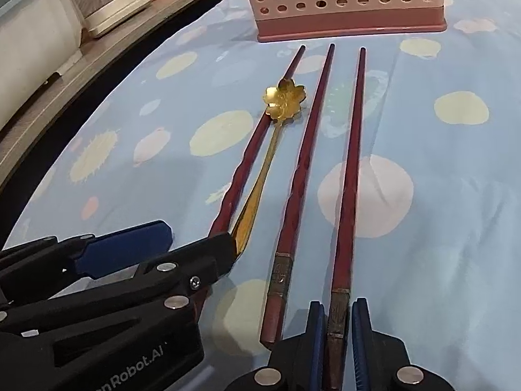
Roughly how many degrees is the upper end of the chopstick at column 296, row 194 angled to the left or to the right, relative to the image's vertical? Right by 12°
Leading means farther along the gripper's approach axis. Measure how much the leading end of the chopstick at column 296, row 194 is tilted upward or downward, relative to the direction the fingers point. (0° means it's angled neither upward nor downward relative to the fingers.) Up by 42°
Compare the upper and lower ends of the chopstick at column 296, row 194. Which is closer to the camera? Lower
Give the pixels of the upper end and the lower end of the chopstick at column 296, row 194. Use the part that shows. column 333, row 43 and column 267, row 347
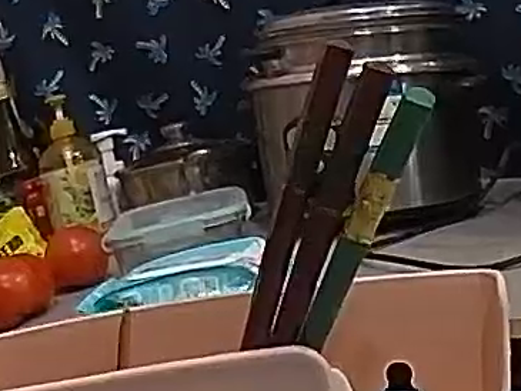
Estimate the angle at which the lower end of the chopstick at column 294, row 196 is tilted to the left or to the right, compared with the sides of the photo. Left by 16°
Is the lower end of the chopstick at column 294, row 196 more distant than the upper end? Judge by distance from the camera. Yes
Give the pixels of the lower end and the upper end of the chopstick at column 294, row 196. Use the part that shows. column 252, row 350 and column 341, row 45
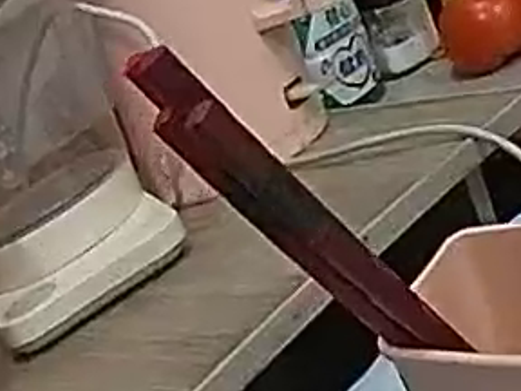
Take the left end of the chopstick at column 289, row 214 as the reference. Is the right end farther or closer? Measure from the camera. Farther
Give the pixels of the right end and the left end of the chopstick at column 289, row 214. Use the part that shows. column 454, row 368 and column 133, row 56
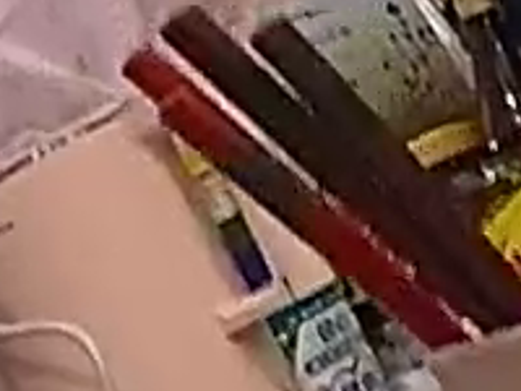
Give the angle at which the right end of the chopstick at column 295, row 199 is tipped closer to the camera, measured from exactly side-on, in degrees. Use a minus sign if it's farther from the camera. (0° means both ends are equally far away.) -4
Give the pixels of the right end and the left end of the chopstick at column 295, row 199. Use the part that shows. column 464, row 343 and column 124, row 62
